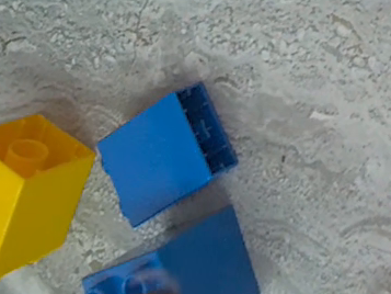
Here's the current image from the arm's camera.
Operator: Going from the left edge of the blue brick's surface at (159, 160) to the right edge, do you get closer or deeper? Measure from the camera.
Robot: closer
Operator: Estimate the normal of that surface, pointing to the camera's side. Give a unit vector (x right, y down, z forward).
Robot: (-0.61, 0.25, -0.75)
